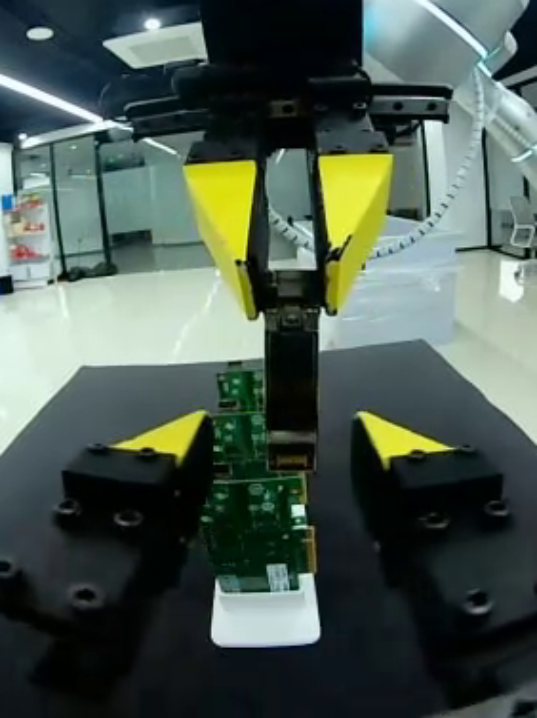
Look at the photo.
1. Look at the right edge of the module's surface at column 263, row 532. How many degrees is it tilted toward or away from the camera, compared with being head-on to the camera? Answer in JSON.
{"direction": "away", "degrees": 2}
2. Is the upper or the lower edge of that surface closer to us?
The upper edge.
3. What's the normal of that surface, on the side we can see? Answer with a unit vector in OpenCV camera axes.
x=0.03, y=0.38, z=-0.93
